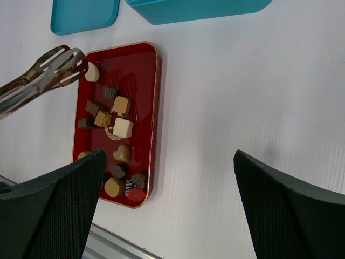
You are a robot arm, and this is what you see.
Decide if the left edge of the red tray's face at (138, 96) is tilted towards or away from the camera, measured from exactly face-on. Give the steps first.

Normal (right, down, forward): x=-0.49, y=-0.06, z=-0.87
Result: Away from the camera.

